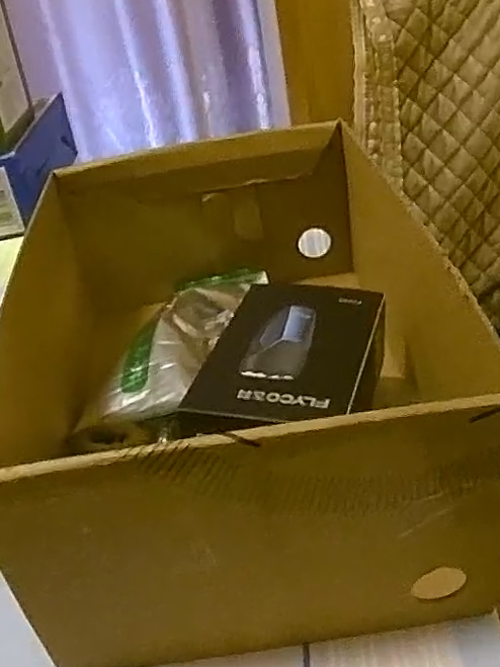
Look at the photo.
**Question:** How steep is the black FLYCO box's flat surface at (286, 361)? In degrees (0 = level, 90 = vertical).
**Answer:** 2 deg.

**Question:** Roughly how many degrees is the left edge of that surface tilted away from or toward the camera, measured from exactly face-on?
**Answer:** Away by 7 deg.

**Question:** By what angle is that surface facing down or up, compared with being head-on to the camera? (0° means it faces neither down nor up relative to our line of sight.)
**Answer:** Up by 55 deg.

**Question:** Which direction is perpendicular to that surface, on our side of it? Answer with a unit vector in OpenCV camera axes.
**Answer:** x=-0.11, y=-0.84, z=-0.53

